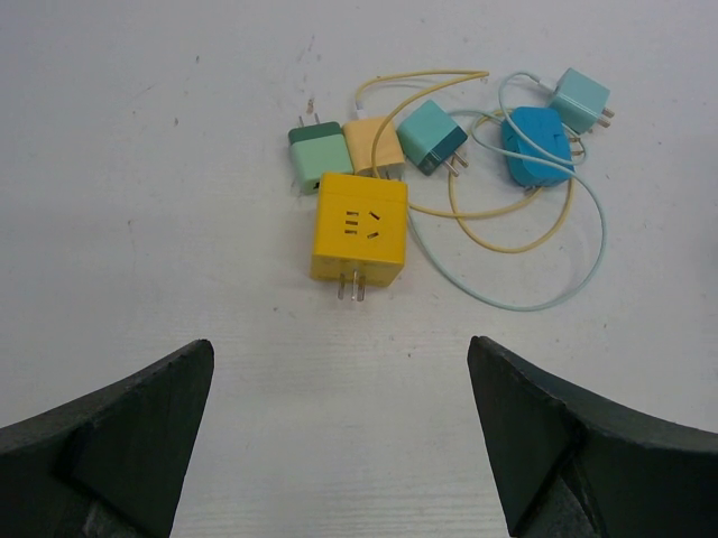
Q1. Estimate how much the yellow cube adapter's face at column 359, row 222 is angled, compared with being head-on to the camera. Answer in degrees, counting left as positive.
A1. -8

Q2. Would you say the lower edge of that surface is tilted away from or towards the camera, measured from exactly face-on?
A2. towards

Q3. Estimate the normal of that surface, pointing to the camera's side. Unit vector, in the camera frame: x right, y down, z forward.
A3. x=0.13, y=-0.27, z=-0.95

